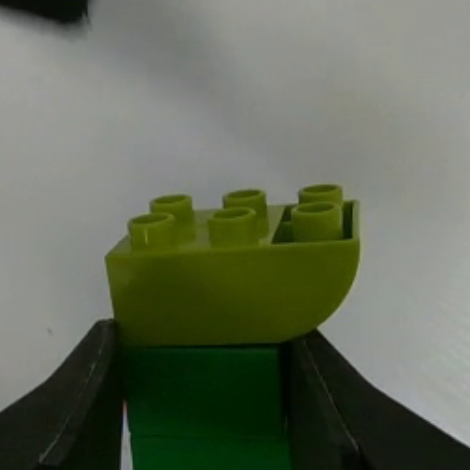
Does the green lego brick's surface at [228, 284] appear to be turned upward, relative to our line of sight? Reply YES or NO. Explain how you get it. Normal (right, down, forward): [-0.14, 0.27, -0.95]
Result: NO
